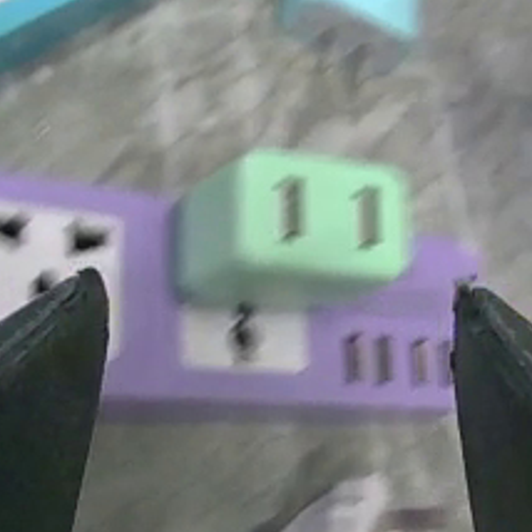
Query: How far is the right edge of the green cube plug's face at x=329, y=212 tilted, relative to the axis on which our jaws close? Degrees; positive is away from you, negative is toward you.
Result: 27
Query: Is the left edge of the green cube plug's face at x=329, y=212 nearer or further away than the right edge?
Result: nearer
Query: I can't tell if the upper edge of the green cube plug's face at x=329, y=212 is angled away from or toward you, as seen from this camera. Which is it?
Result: away
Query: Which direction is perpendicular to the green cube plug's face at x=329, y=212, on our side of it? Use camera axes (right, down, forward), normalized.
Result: (0.40, -0.21, -0.89)
